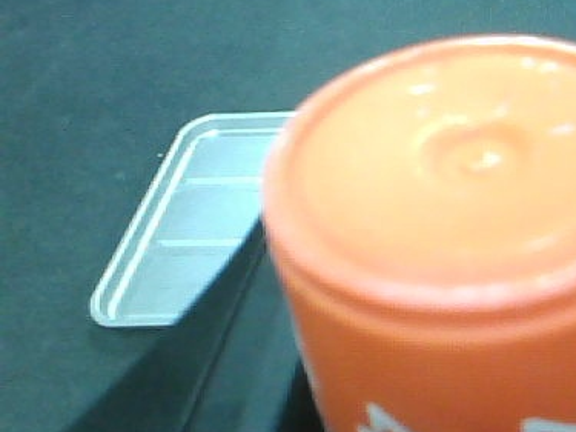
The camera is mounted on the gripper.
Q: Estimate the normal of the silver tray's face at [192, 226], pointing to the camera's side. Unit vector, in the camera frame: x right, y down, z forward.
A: (-0.22, -0.69, -0.69)
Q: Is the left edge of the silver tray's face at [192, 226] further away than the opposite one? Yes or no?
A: yes
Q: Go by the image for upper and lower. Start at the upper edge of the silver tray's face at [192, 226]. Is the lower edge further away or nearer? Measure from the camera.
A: nearer
